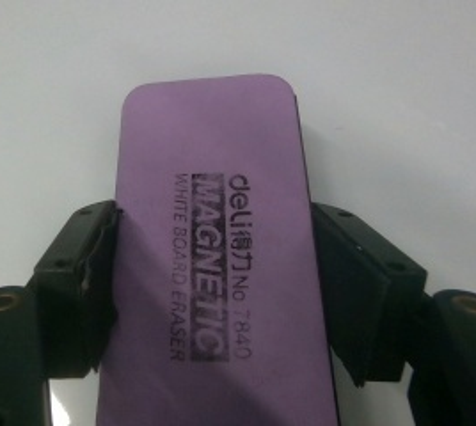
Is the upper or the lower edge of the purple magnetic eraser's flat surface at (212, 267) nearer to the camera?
lower

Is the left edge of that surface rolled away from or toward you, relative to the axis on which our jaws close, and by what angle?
away by 8 degrees

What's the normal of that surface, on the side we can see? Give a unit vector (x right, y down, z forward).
(0.03, -0.35, -0.94)

